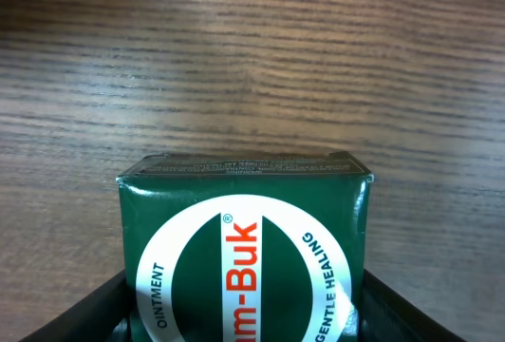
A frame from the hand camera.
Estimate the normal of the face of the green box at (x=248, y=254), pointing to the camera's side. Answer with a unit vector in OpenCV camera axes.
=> [0.01, 0.19, -0.98]
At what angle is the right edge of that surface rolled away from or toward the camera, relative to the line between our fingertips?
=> 0°
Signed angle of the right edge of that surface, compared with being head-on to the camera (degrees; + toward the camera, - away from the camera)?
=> 0
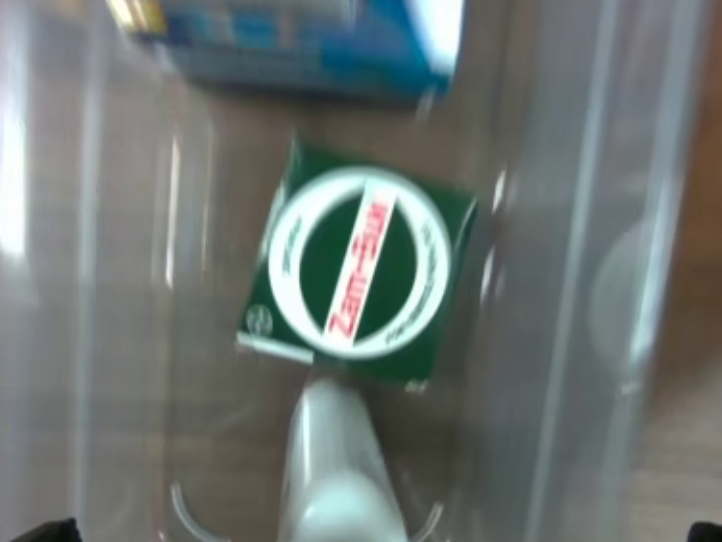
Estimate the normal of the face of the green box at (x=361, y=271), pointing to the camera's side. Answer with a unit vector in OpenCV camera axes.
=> [0.07, 0.03, -1.00]
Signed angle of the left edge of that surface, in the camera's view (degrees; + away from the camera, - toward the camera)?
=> -4
